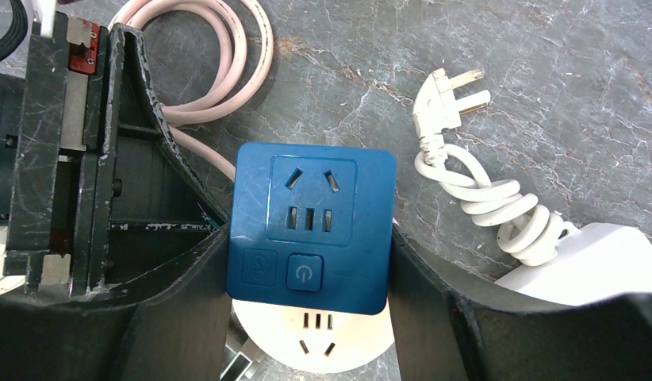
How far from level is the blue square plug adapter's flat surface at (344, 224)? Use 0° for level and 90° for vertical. 3 deg
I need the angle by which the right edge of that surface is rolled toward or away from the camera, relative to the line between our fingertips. toward by 5 deg
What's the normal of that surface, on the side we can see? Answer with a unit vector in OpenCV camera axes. x=-0.06, y=-0.08, z=-0.99
